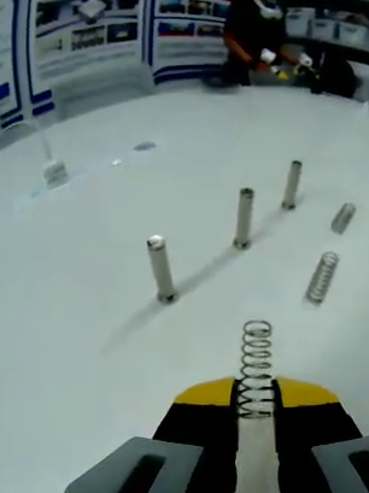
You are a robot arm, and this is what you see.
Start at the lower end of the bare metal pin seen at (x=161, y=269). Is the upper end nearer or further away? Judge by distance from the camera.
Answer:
nearer
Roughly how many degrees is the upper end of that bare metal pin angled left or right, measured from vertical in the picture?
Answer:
left by 13 degrees
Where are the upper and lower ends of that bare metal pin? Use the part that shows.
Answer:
(x=154, y=235) and (x=169, y=303)
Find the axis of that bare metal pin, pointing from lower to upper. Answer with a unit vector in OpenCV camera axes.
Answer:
x=-0.08, y=-0.73, z=-0.68
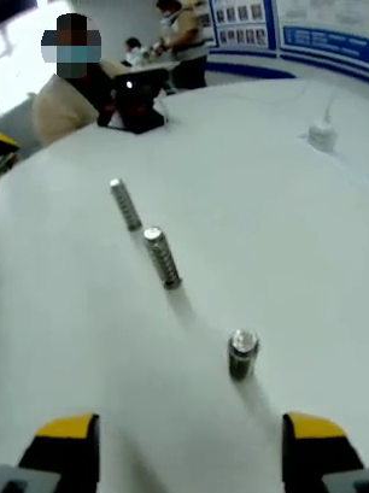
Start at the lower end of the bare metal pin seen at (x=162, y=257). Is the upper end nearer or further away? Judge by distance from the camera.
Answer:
nearer
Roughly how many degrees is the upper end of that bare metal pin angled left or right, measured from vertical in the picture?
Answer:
left by 21 degrees
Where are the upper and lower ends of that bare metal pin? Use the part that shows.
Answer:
(x=150, y=227) and (x=174, y=288)
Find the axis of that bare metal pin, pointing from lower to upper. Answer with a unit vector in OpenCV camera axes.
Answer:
x=-0.19, y=-0.68, z=-0.71
